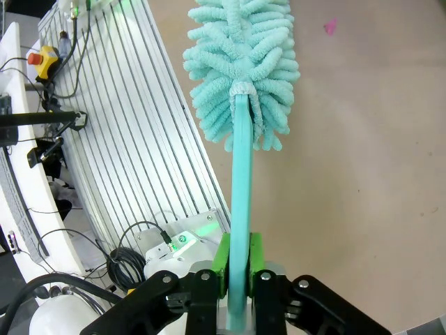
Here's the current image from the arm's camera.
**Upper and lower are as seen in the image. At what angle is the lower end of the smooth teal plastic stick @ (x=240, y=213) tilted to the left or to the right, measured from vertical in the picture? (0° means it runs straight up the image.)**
Left by 2 degrees.

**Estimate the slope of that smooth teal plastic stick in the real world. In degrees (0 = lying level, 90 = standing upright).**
20 degrees.

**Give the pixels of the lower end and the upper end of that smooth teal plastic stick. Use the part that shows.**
(x=235, y=331) and (x=243, y=95)

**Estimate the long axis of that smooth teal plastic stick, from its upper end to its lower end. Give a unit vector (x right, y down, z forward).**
x=-0.04, y=0.99, z=-0.16

